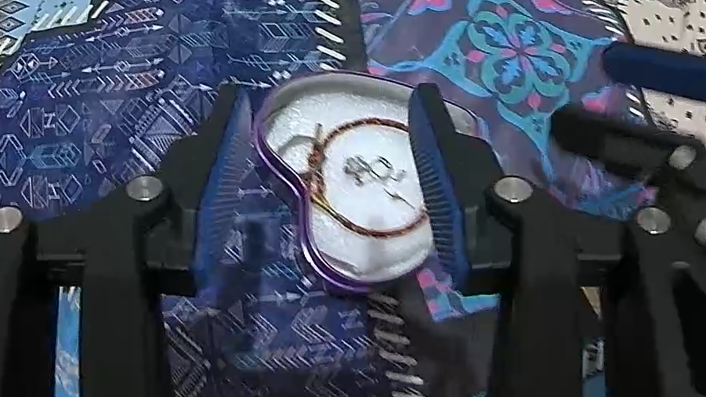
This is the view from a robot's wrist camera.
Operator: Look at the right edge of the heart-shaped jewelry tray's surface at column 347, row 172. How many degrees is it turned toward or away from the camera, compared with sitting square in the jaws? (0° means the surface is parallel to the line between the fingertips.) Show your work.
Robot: Normal (right, down, forward): (0.23, -0.30, -0.93)
Line between the fingertips: (1.00, -0.01, 0.06)
Result: 10 degrees away from the camera.
